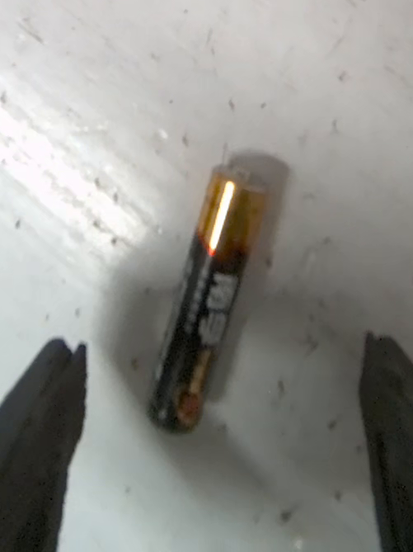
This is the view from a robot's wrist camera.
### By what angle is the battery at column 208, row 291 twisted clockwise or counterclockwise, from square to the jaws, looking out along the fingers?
Clockwise by 19 deg.

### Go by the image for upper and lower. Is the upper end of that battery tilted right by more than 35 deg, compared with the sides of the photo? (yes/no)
No.

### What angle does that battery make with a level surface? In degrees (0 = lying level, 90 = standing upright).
1 deg.

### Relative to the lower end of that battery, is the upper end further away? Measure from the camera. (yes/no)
No.

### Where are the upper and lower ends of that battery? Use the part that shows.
column 245, row 172 and column 165, row 429

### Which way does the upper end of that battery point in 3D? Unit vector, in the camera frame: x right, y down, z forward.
(0.30, -0.85, -0.44)

